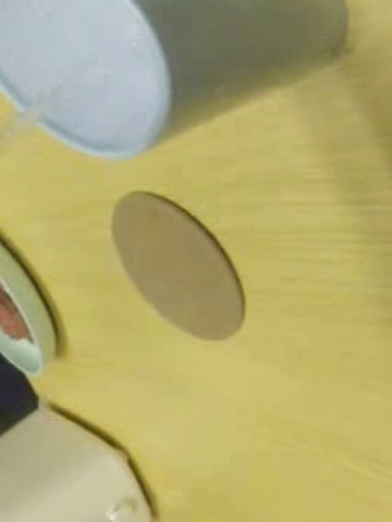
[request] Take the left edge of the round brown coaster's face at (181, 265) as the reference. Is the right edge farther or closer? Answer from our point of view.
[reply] Closer
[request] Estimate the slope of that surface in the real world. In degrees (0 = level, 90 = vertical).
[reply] 1 degree
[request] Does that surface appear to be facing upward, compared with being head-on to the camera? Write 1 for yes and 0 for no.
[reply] 0
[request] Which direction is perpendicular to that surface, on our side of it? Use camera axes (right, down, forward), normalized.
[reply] [-0.68, 0.49, -0.55]
